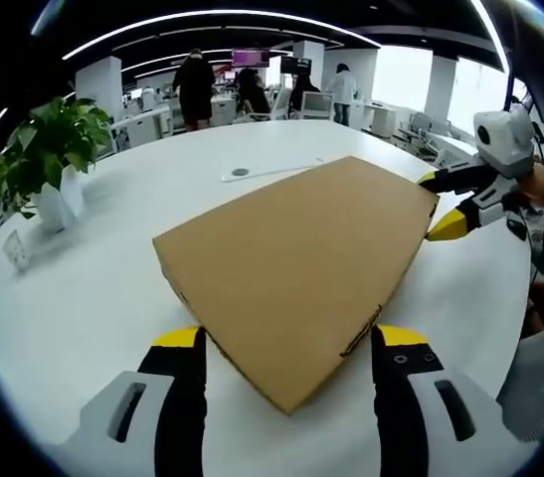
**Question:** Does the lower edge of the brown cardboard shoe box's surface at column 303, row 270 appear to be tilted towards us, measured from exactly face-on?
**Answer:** Yes.

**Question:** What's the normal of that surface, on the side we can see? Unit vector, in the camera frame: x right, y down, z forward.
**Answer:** x=0.01, y=-0.73, z=-0.69

